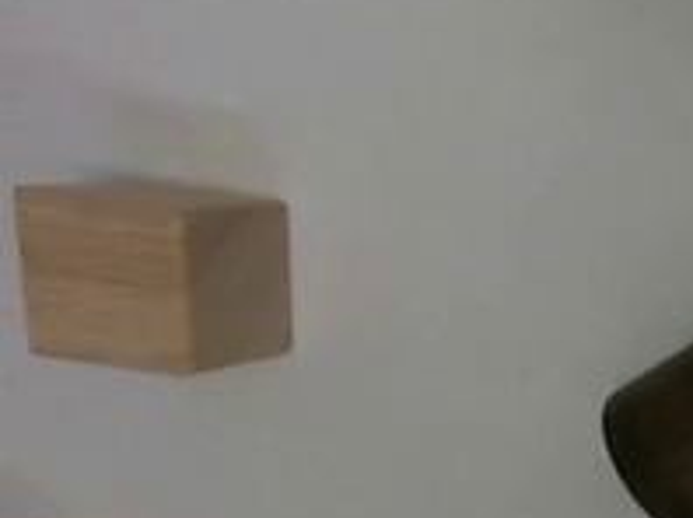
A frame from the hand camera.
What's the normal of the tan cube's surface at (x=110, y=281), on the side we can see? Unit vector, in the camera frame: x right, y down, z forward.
x=-0.54, y=0.12, z=-0.83
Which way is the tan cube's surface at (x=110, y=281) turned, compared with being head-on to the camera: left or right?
Left
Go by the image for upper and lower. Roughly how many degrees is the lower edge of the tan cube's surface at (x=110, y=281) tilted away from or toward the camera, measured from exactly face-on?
Away by 11 degrees
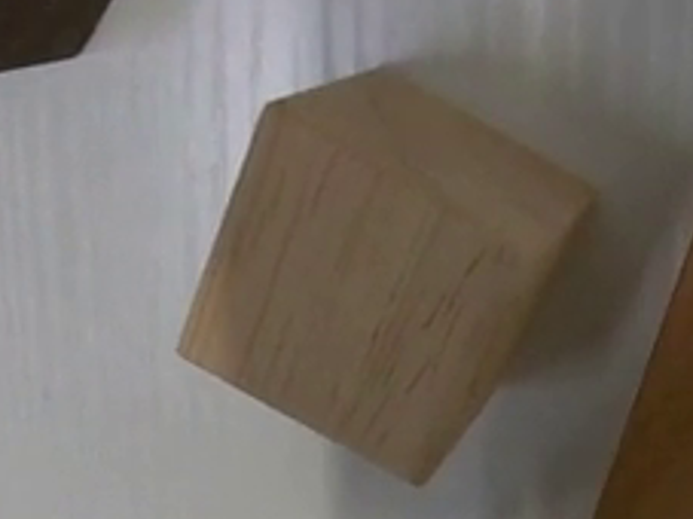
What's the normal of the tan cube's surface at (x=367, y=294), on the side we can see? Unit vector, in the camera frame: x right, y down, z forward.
x=-0.36, y=0.25, z=-0.90
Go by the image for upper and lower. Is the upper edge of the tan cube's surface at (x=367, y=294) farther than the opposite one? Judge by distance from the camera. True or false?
False
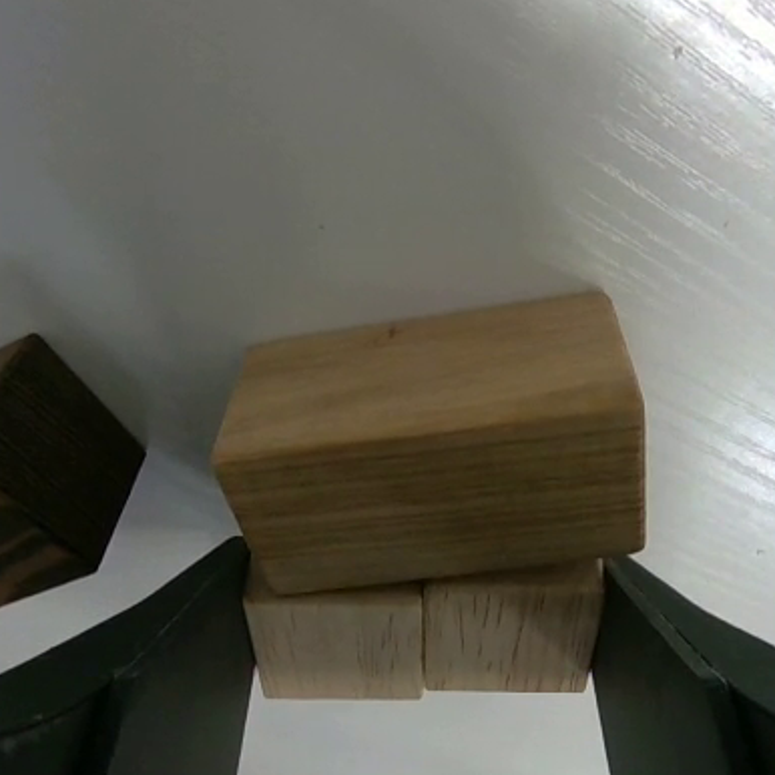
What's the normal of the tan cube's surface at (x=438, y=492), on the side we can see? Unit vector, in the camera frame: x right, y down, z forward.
x=-0.06, y=0.57, z=-0.82
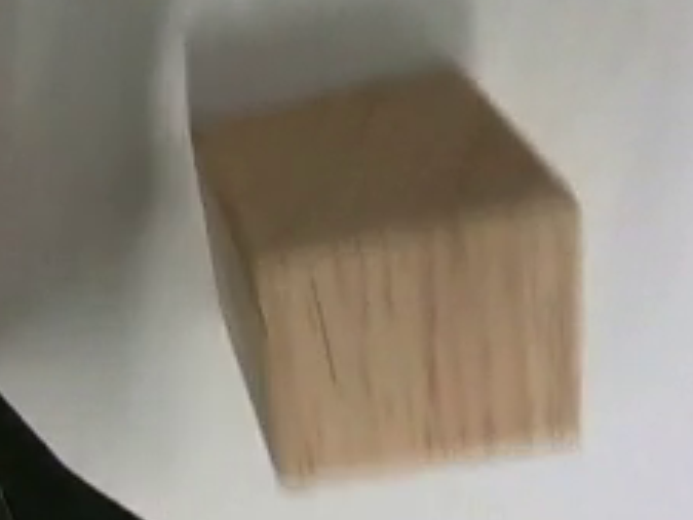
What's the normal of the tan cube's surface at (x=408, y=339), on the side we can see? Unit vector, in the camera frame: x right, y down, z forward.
x=0.27, y=0.54, z=-0.80
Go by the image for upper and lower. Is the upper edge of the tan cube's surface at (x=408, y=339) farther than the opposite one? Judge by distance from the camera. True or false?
False
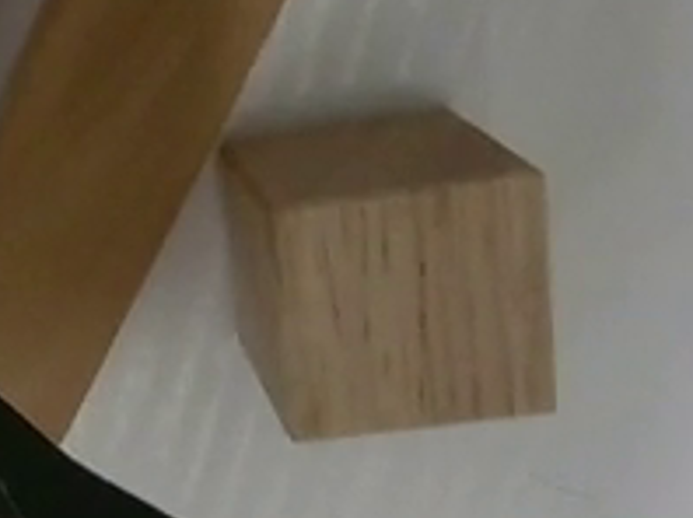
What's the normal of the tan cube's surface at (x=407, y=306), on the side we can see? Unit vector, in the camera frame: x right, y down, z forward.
x=0.23, y=0.31, z=-0.92
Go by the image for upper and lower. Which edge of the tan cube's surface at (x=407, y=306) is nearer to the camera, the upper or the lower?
Upper
